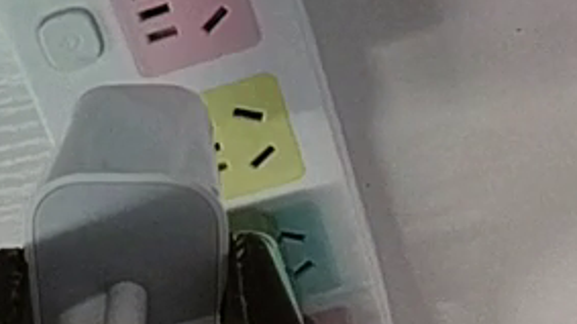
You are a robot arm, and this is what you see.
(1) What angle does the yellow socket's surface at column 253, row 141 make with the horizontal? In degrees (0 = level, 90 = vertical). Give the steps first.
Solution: Normal (right, down, forward): [0.08, 0.47, -0.88]
Up: [0.07, 0.47, -0.88]
Result: 0°.
